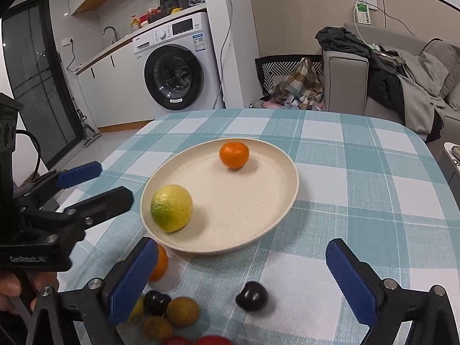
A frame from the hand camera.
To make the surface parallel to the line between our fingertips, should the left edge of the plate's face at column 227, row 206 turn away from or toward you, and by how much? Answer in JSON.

{"turn": "toward", "degrees": 9}

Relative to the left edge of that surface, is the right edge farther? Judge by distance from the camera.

No.

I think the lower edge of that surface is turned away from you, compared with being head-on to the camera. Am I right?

No.

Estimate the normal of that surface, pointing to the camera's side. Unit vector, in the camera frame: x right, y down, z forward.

x=-0.19, y=-0.77, z=-0.61

